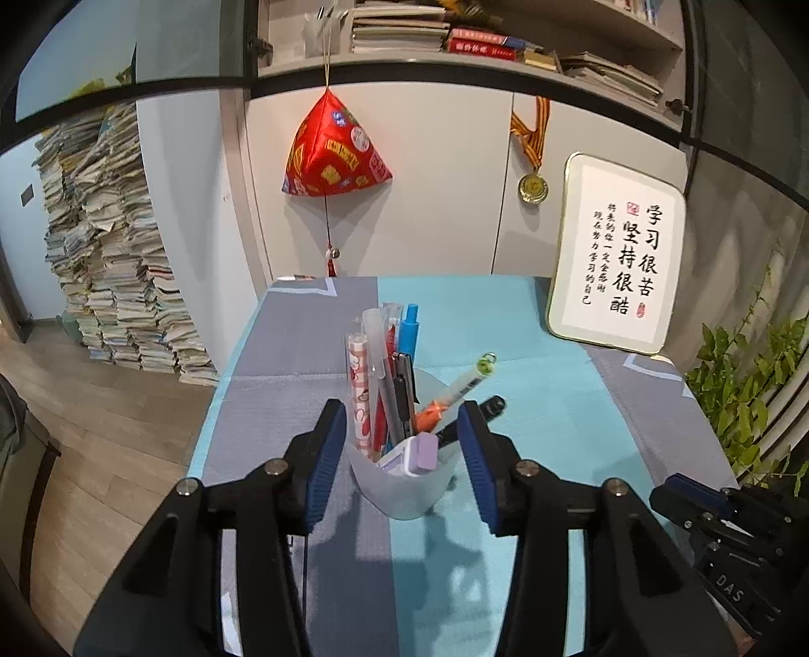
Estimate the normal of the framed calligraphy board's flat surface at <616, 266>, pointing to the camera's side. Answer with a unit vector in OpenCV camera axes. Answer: x=-0.24, y=0.23, z=-0.94
